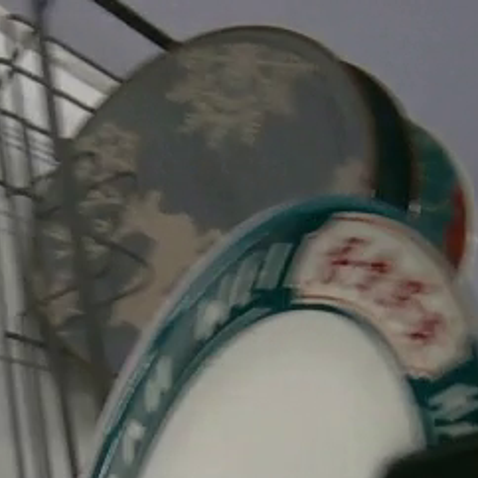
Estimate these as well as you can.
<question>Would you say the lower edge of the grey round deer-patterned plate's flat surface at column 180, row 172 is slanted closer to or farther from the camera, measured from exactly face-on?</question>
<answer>Closer to the camera</answer>
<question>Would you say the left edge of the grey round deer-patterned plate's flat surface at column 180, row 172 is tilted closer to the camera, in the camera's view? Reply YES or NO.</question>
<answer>NO</answer>
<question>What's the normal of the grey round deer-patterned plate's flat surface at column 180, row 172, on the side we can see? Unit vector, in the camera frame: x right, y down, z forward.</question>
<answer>x=-0.35, y=-0.40, z=-0.85</answer>
